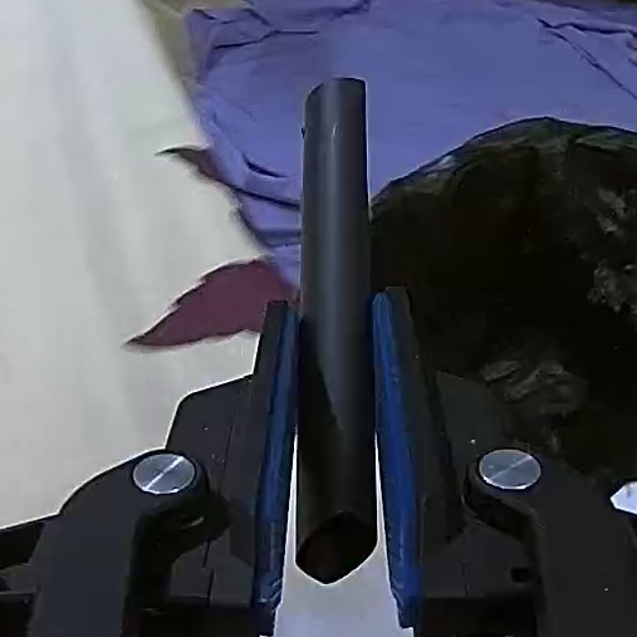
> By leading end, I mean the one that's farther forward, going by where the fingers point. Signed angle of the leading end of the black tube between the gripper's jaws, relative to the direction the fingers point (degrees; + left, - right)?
-1
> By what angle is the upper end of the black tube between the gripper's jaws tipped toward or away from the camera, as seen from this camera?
33 degrees away
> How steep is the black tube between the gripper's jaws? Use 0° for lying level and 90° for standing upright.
8 degrees
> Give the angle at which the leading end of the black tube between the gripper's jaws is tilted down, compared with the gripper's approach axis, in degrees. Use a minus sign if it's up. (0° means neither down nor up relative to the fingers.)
-31
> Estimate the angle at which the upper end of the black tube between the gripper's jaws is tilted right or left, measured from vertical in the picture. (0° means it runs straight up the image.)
0 degrees
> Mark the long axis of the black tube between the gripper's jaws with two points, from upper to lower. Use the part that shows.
(337, 79) and (335, 582)
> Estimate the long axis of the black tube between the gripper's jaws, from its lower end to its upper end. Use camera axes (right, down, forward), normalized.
x=0.02, y=-0.87, z=0.50
